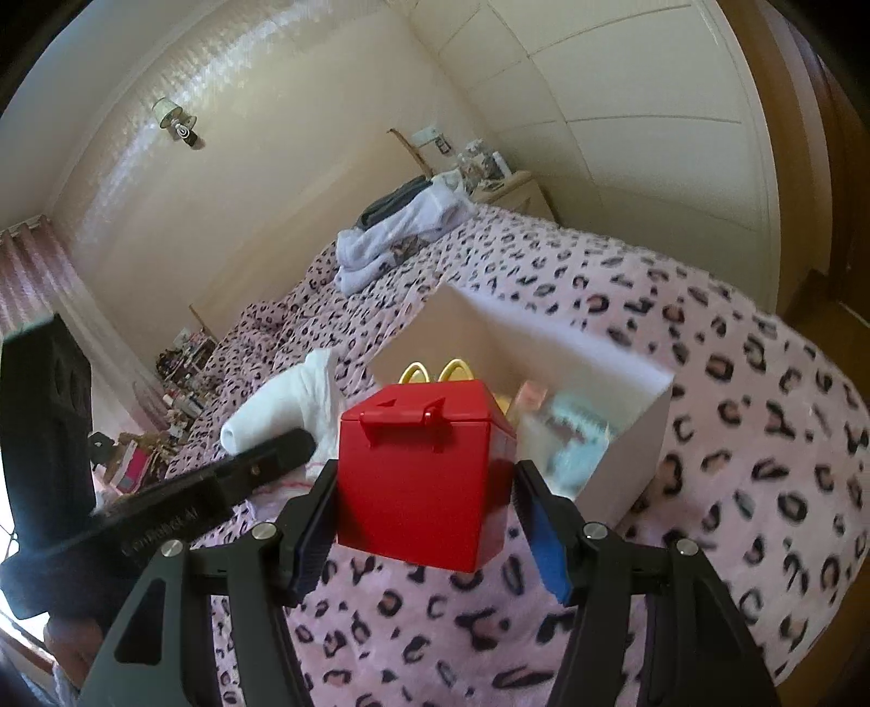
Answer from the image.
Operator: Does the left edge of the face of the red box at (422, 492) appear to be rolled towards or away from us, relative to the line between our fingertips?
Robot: away
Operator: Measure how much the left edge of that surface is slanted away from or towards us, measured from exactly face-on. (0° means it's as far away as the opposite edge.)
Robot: away by 23°
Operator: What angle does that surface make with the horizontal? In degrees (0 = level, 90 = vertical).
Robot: 36°
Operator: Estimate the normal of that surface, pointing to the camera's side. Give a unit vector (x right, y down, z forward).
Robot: (-0.36, -0.21, -0.91)
